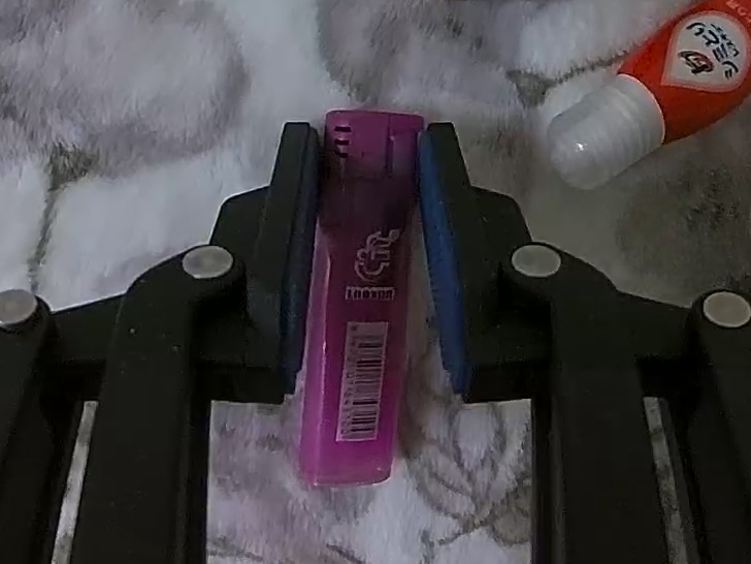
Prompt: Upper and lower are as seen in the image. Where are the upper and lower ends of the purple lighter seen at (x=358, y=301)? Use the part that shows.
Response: (x=368, y=110) and (x=347, y=488)

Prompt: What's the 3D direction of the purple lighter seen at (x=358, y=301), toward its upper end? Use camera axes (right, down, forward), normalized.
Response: [0.05, -0.98, -0.18]

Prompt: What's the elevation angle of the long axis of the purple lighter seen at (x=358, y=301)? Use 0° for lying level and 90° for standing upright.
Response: 1°

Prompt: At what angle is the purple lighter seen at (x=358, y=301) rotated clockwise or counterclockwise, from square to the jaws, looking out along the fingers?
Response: 3° clockwise

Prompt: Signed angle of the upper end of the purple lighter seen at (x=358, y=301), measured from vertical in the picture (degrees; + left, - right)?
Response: -3

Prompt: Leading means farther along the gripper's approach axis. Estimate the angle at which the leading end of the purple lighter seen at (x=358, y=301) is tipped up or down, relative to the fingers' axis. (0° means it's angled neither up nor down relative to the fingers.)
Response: 58° up

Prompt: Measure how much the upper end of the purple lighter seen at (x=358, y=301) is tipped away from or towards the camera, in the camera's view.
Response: 13° towards

